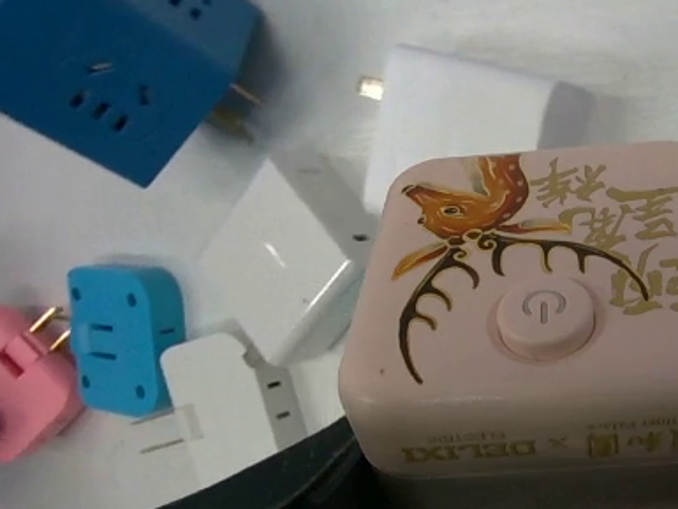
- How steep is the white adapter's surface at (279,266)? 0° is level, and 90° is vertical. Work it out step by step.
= Normal (right, down, forward): (-0.65, 0.08, -0.75)
Up: (-0.65, 0.08, -0.75)
Result: 0 degrees
